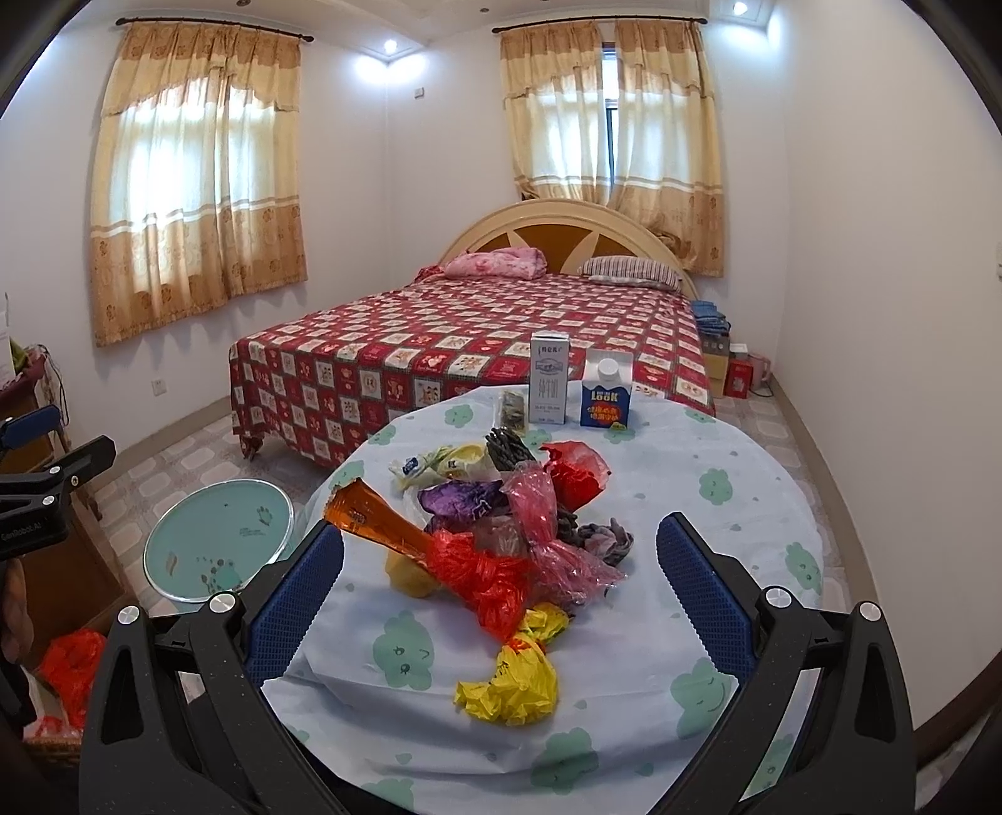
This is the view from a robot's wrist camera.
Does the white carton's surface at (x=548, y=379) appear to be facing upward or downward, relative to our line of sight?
down
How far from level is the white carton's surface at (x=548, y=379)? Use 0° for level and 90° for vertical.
89 degrees
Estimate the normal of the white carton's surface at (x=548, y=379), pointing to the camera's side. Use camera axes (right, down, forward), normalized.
(-0.11, 0.40, -0.91)
